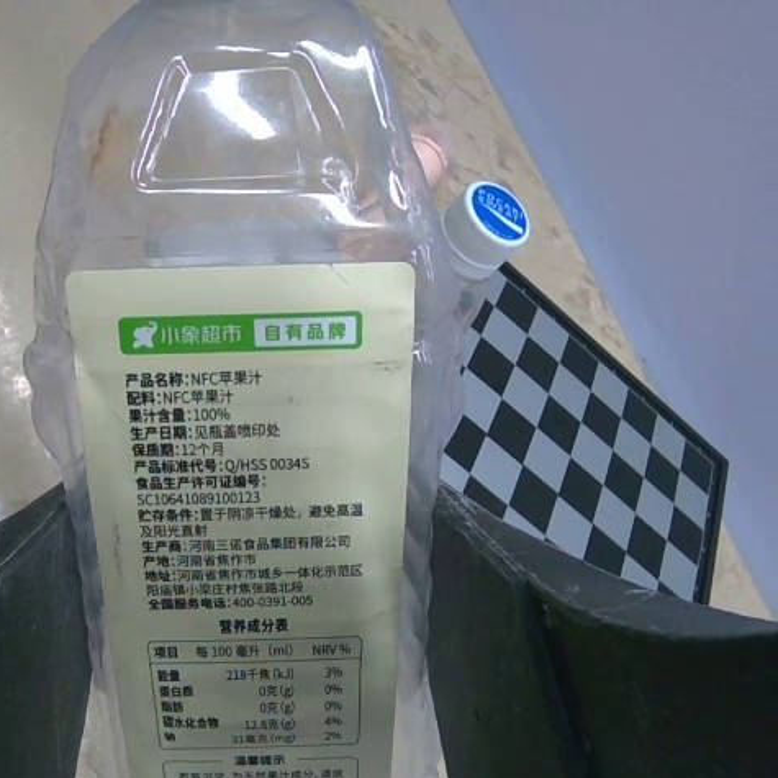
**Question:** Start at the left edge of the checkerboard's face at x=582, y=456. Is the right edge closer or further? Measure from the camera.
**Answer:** further

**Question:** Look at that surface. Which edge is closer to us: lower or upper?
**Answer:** the lower edge

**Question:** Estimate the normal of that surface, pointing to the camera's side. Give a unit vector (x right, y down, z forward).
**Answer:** (0.56, -0.36, -0.75)

